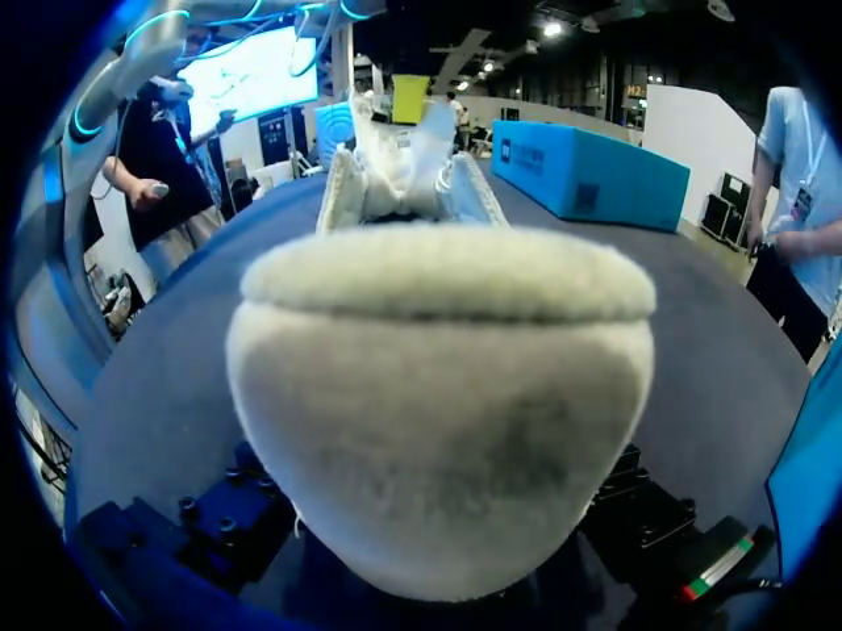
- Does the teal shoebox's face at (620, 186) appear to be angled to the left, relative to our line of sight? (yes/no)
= No.
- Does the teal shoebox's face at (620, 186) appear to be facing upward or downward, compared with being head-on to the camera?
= Downward.
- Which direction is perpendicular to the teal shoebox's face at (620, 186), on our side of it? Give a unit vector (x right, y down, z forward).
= x=0.08, y=0.64, z=-0.77
